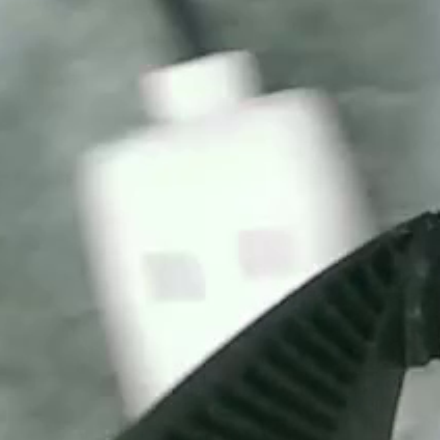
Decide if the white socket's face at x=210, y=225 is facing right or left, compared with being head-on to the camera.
Left.
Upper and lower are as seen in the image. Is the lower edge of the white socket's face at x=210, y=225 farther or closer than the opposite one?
Farther.
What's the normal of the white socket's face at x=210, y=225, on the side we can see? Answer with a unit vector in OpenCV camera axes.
[-0.32, 0.39, -0.86]
